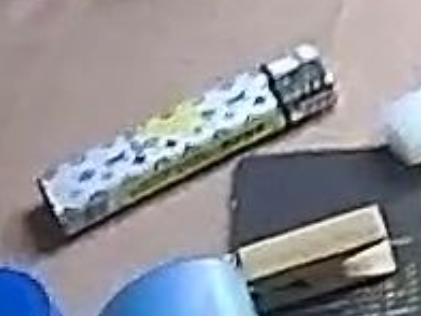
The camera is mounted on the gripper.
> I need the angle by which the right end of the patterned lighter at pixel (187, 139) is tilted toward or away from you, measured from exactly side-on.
away by 6°
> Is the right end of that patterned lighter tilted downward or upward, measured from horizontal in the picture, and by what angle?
up by 27°
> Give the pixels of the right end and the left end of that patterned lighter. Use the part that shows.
(329, 69) and (46, 213)
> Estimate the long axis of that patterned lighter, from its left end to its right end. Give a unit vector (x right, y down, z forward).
(0.89, -0.45, 0.12)
